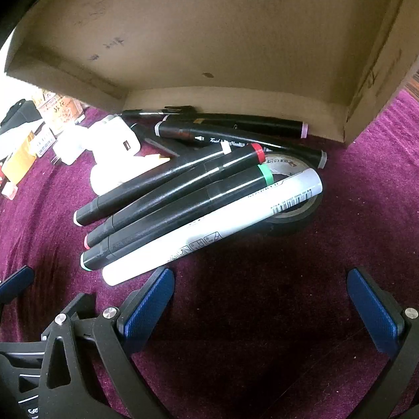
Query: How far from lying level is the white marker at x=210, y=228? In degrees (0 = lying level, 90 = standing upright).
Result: 11°
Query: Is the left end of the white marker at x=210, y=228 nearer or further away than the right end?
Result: Further away
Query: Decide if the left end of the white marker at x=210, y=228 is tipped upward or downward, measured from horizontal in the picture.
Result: Down
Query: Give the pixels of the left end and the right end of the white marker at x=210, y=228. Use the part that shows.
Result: x=103, y=279 and x=319, y=177
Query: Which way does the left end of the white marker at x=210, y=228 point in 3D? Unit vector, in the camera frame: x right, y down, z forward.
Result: [-0.88, 0.42, 0.20]
